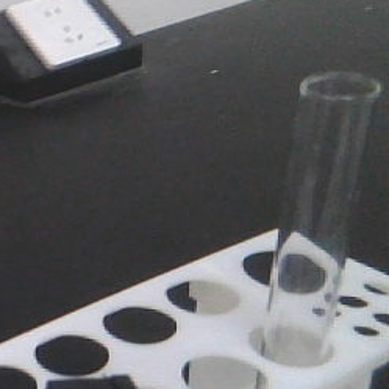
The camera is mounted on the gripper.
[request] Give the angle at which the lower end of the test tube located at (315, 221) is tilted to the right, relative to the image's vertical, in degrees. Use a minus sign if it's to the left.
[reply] -9
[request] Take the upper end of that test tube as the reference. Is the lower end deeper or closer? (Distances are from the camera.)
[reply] Deeper
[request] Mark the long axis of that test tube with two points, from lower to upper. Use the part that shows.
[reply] (291, 365) and (340, 72)
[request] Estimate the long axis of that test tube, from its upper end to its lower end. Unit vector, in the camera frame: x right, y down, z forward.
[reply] [-0.04, 0.85, 0.52]
